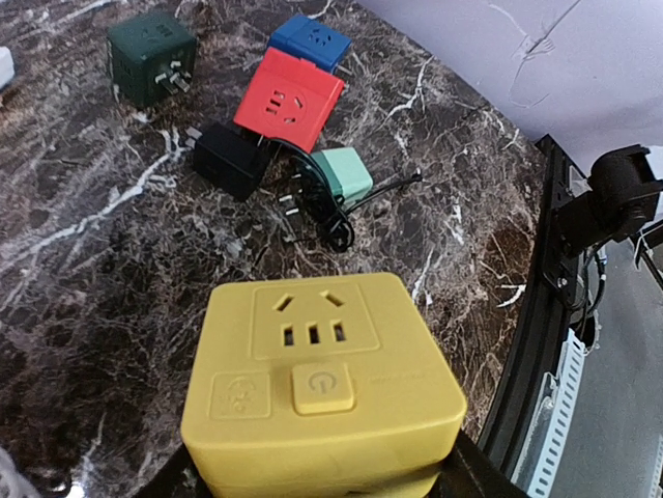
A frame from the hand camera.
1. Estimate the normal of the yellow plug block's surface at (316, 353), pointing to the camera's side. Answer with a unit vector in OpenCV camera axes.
[-0.01, -0.88, -0.47]
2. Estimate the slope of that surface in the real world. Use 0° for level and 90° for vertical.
43°
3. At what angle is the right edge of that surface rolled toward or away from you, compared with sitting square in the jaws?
0°
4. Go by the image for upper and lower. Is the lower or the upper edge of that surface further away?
upper
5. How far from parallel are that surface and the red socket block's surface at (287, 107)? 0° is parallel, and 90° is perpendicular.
83°
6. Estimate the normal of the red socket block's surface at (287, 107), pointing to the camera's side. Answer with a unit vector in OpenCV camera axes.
[0.03, 0.35, -0.93]
